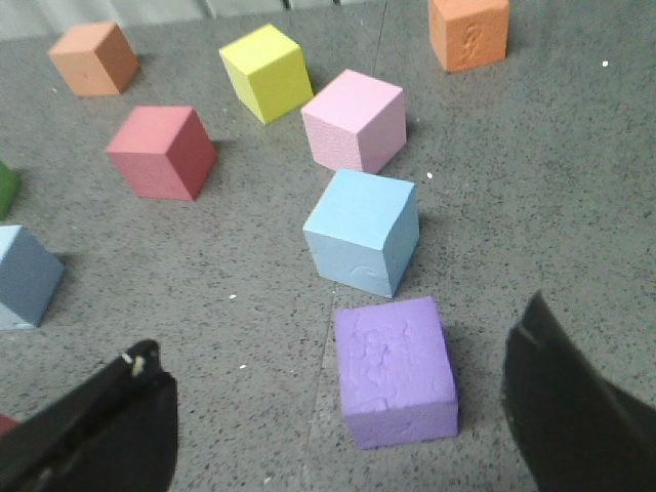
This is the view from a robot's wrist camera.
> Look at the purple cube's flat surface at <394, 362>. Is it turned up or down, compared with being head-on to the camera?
Up.
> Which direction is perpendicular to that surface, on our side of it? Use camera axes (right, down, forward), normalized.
(-0.17, -0.60, -0.78)
